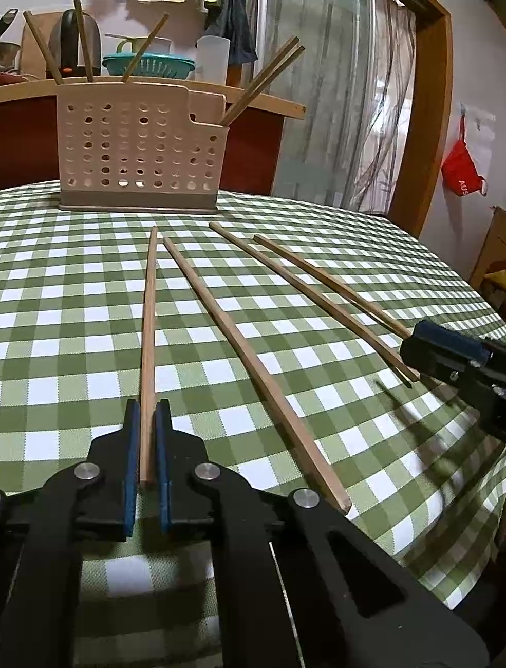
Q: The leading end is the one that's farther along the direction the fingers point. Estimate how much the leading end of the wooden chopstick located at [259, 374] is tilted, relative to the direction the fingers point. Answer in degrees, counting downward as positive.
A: -25
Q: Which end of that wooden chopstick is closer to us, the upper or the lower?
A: lower
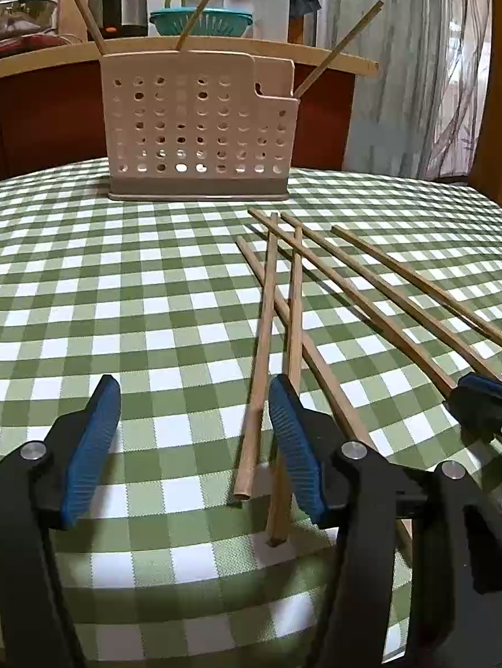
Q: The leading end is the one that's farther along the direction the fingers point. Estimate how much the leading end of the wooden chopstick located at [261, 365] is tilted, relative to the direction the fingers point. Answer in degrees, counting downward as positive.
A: -23
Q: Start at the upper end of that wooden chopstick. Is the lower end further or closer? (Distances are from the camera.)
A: closer
